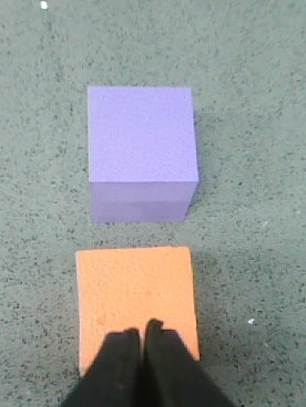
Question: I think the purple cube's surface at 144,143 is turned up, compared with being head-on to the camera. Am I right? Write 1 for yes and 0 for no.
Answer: 1

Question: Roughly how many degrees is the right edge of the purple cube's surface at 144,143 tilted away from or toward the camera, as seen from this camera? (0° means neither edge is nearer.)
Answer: 4 degrees away

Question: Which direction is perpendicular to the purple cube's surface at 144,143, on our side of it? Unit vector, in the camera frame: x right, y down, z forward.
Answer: (0.08, -0.39, -0.92)

